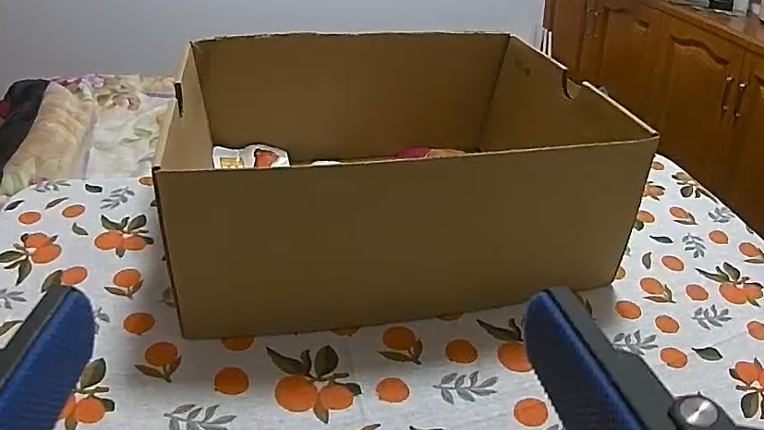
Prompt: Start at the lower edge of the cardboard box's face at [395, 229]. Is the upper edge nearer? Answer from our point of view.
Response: yes

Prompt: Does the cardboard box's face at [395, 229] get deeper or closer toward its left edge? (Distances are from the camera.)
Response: closer

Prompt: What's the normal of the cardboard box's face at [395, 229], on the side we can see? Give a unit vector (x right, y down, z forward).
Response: [0.23, 0.59, -0.78]

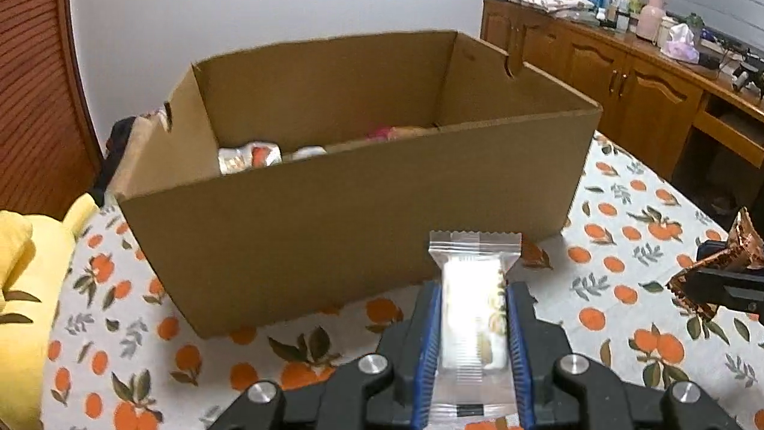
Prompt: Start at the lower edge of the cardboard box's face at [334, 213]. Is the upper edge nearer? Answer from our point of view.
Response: yes

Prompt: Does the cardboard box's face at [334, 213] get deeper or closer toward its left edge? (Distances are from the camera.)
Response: closer

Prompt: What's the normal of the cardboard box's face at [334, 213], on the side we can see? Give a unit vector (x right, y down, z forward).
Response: [0.31, 0.64, -0.70]

